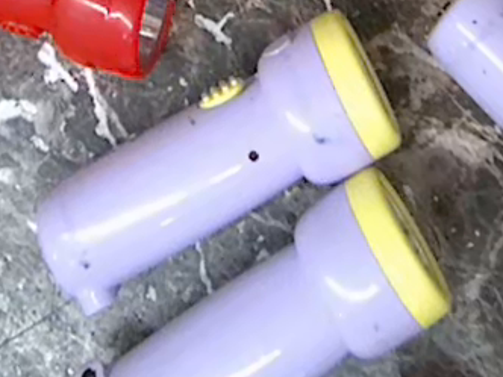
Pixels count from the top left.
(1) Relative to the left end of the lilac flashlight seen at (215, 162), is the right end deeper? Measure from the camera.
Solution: no
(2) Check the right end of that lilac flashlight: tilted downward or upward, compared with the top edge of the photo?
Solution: up
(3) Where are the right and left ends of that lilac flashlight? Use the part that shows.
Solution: (374, 67) and (46, 263)
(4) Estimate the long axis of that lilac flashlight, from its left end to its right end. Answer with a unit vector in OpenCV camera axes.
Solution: x=0.86, y=-0.45, z=-0.23
